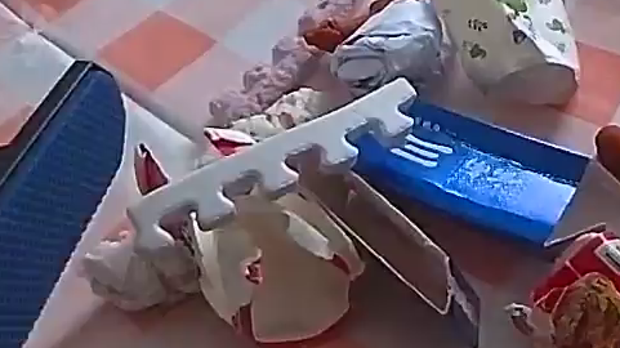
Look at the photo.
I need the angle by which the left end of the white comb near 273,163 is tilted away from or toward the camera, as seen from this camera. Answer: Toward by 16°.
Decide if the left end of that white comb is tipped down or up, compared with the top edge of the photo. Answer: Down.
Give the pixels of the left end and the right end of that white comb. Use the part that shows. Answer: 127,225 and 417,96
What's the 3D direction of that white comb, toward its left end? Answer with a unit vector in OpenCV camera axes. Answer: [-0.86, 0.42, -0.30]
